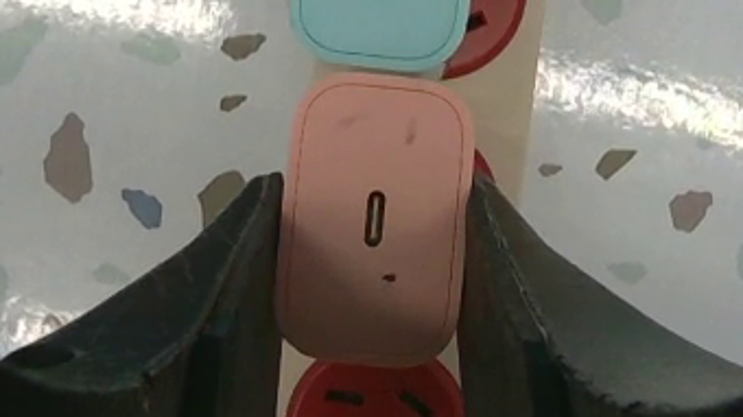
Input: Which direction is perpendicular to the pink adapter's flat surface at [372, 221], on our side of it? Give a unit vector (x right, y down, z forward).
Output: [-0.03, 0.05, -1.00]
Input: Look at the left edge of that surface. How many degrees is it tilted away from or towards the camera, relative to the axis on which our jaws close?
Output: Away by 1 deg.
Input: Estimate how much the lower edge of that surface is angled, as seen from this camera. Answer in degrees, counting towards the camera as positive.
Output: -4
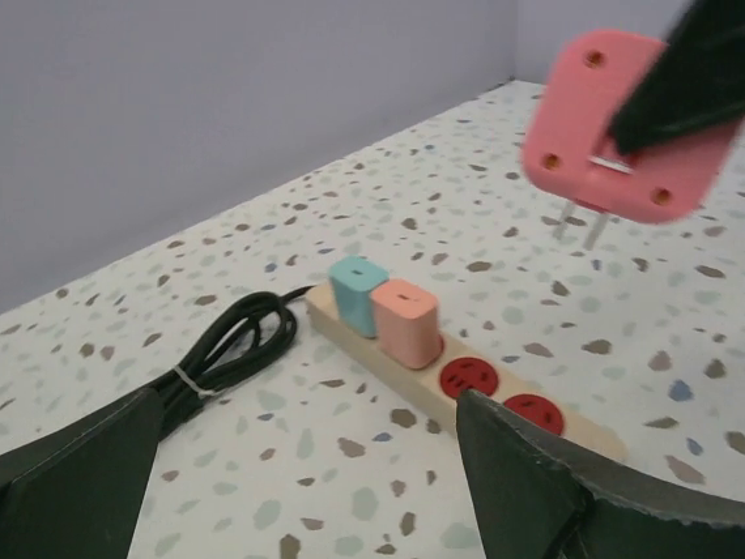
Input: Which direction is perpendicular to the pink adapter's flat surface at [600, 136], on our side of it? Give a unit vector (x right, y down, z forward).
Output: [-0.28, 0.20, -0.94]
